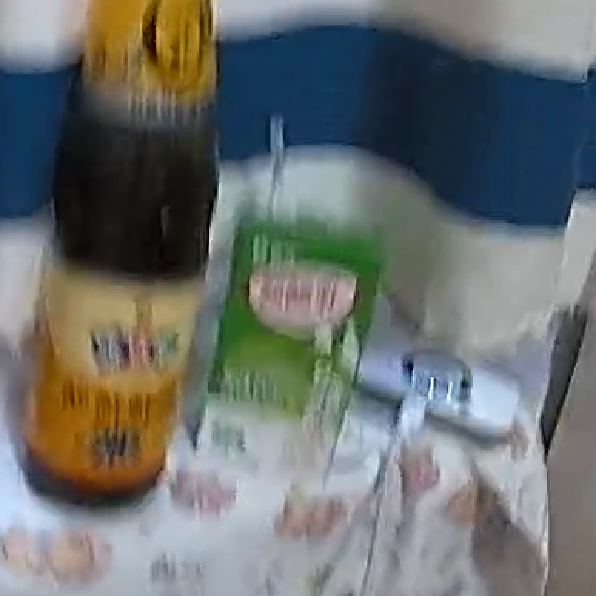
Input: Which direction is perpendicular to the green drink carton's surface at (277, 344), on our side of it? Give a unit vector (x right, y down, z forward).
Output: [0.02, 0.35, -0.94]
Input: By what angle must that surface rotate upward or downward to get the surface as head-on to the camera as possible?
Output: Turn it 23° up.
